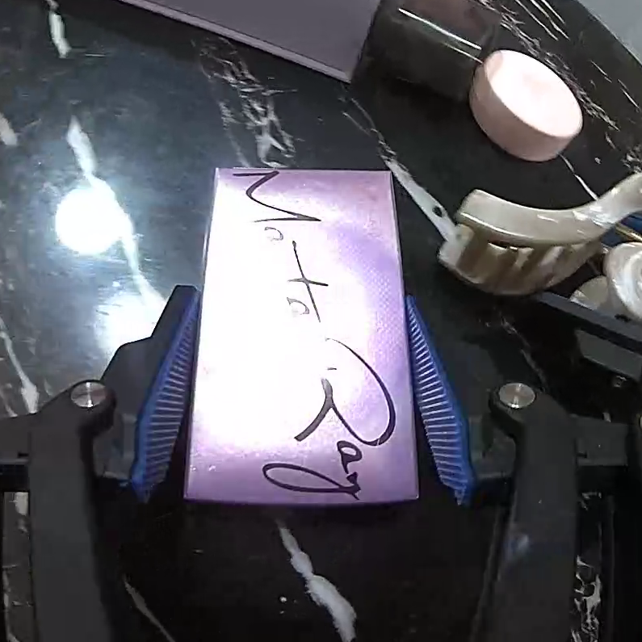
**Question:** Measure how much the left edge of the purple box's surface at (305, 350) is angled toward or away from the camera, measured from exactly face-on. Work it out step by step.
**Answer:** Normal (right, down, forward): [0.10, -0.34, -0.94]
Result: 4° toward

